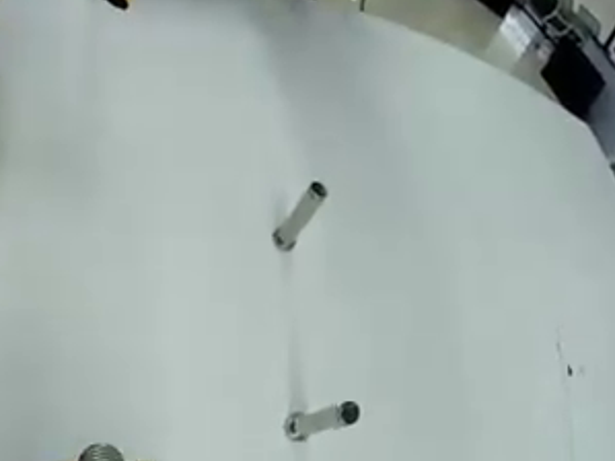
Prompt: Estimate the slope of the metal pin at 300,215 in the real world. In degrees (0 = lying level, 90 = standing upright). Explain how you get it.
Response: Ends: upper 322,184; lower 277,246
Axis, lower to upper (right, down, forward): x=0.43, y=-0.51, z=-0.75
Up: x=0.42, y=-0.52, z=-0.75
Result: 89 degrees.

